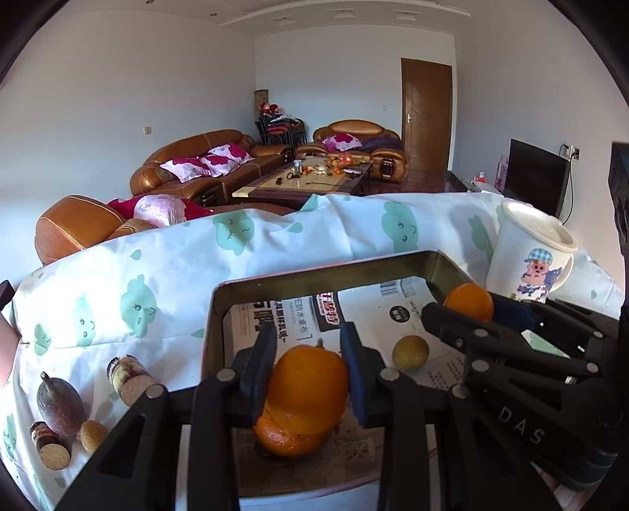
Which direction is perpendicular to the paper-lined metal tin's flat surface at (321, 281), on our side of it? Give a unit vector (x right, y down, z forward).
x=0.23, y=0.61, z=-0.76
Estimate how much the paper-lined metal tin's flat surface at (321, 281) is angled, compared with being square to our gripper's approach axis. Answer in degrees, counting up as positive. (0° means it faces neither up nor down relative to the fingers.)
-26
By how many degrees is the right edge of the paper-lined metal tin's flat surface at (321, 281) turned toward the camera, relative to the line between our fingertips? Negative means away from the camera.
-12
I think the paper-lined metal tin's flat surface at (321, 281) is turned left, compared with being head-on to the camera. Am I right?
no
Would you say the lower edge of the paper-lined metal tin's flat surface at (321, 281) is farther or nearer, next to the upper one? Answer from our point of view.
farther
